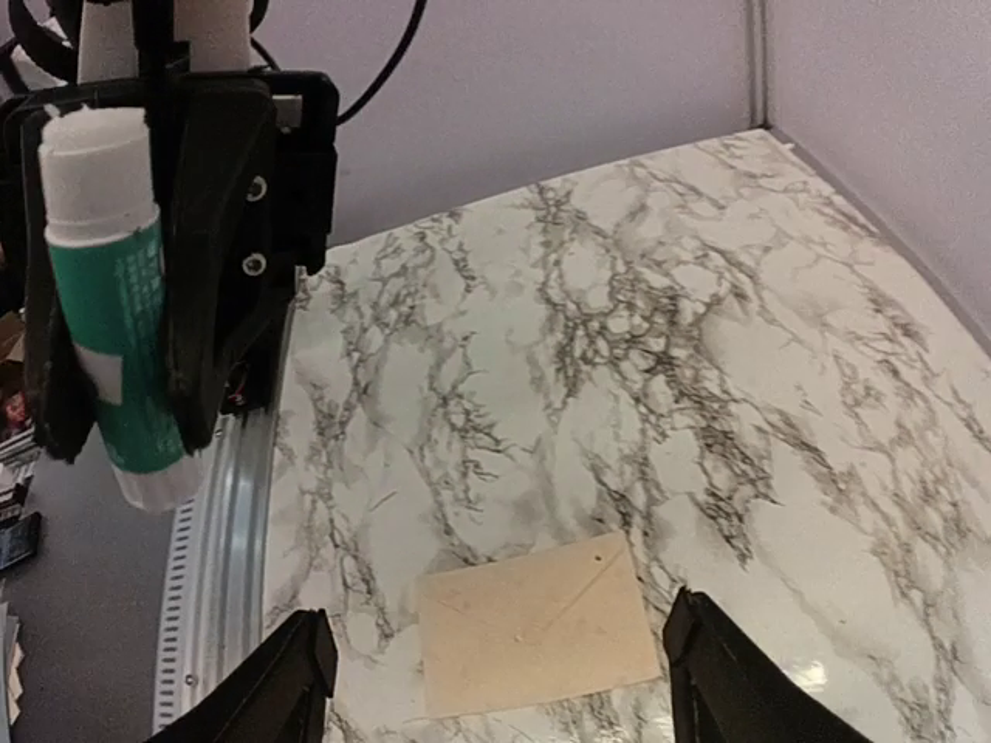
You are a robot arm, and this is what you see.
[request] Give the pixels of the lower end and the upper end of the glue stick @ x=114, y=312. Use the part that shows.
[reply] x=161, y=511 and x=98, y=106
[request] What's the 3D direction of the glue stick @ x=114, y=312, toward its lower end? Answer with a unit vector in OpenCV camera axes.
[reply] (-0.21, 0.82, 0.54)
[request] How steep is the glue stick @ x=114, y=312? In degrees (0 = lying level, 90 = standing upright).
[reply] 59°.
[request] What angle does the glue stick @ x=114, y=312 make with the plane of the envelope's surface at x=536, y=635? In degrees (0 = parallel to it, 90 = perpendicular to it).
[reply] 59°.
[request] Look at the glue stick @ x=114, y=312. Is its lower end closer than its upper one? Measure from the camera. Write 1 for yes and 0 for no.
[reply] 0
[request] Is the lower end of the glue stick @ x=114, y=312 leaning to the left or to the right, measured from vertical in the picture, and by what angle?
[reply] To the right by 9°.
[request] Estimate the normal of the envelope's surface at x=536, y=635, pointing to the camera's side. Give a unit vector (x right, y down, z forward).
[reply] (-0.24, -0.61, -0.75)
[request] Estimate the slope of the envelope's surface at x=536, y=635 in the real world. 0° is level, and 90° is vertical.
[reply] 0°.
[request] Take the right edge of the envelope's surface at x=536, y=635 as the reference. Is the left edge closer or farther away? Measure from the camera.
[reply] Farther away.
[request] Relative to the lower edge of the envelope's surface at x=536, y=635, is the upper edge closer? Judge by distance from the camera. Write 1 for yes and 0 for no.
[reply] 0
